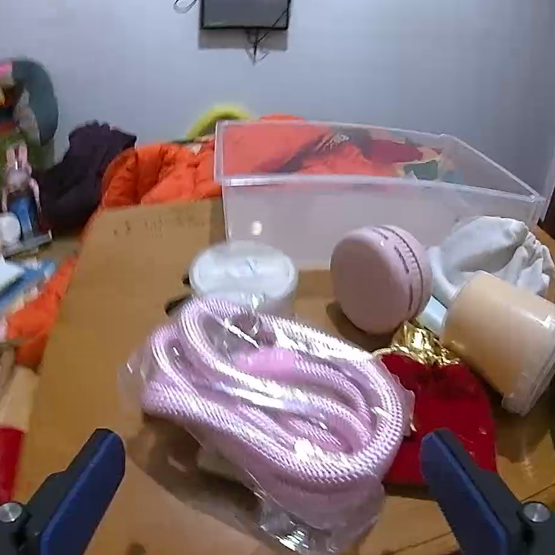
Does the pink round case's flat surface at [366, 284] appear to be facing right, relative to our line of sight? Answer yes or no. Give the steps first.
Normal (right, down, forward): (-0.81, 0.26, -0.53)
Result: No.
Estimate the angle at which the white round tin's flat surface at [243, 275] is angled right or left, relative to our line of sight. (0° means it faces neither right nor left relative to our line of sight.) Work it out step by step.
Normal (right, down, forward): (0.07, -0.78, -0.62)
Result: Right by 1°.
